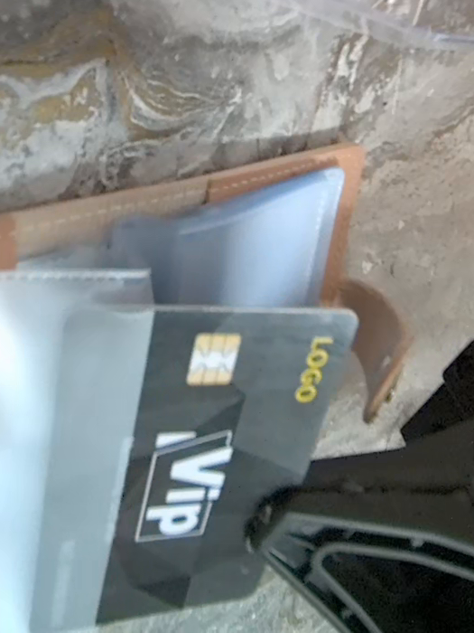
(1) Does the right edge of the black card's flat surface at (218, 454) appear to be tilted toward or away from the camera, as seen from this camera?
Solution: away from the camera
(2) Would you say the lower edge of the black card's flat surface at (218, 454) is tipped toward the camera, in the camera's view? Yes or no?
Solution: no
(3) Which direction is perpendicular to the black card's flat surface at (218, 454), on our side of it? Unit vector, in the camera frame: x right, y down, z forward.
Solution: [0.42, 0.57, -0.71]
